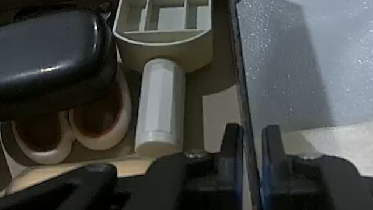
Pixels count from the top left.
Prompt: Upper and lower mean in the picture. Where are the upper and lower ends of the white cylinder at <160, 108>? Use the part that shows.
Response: <164, 58> and <158, 159>

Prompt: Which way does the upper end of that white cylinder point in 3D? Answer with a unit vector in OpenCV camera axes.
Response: x=0.02, y=-0.82, z=0.58

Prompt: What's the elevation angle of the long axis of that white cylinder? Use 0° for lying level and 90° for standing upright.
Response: 3 degrees

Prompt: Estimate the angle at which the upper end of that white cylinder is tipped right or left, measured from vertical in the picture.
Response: right by 3 degrees

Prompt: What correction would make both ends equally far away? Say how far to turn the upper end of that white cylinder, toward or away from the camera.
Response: turn it toward the camera by 35 degrees

